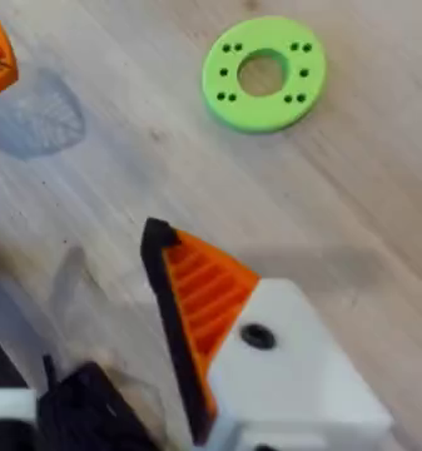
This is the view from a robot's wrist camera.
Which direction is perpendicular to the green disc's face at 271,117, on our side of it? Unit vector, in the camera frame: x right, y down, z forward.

(0.06, 0.00, -1.00)

